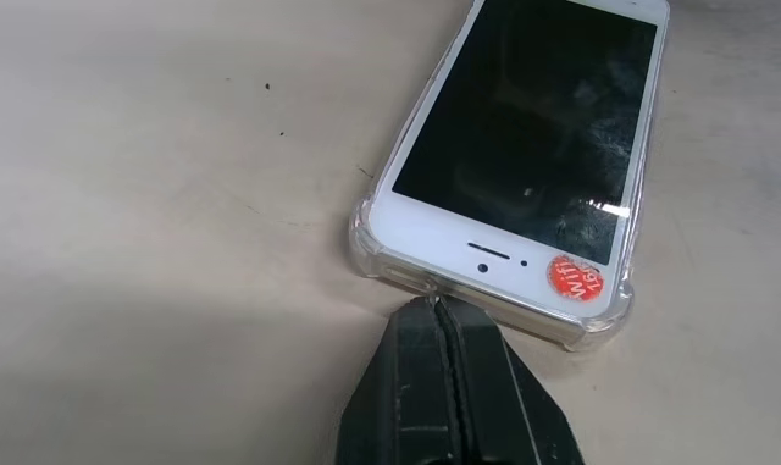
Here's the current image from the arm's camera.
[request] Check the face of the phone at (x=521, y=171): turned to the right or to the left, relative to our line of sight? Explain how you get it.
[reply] Normal (right, down, forward): x=0.09, y=-0.54, z=-0.83
Result: Right
